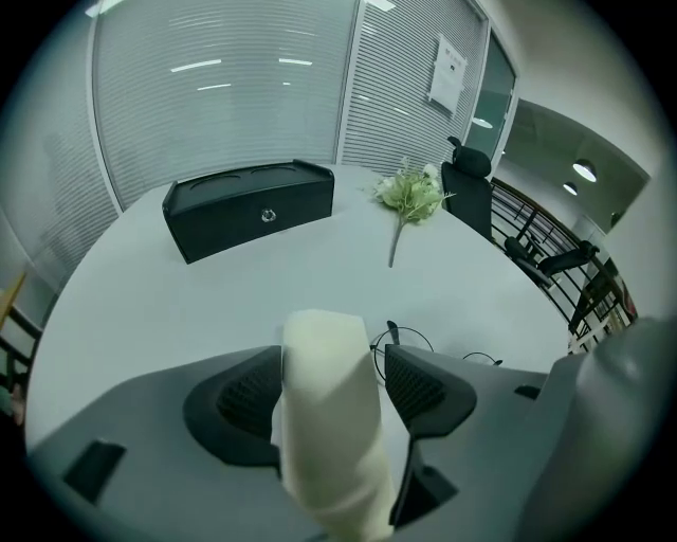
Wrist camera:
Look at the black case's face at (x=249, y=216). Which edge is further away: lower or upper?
the lower edge
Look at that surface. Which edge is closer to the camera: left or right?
the left edge
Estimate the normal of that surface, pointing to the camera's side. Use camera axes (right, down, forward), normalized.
[0.65, 0.57, -0.50]
